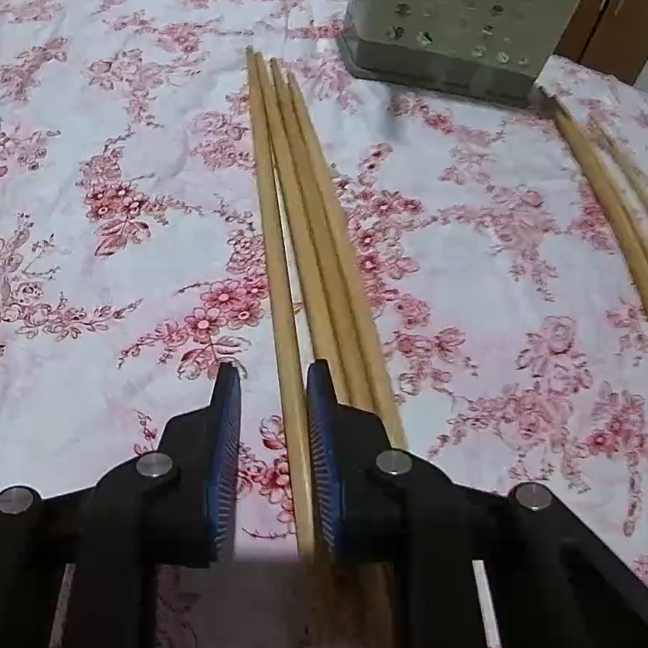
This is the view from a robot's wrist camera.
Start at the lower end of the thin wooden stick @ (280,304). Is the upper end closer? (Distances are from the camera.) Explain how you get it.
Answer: Ends: upper (250,48); lower (310,558)
Axis, lower to upper (right, down, forward): (-0.15, -0.88, 0.45)
Result: Nope.
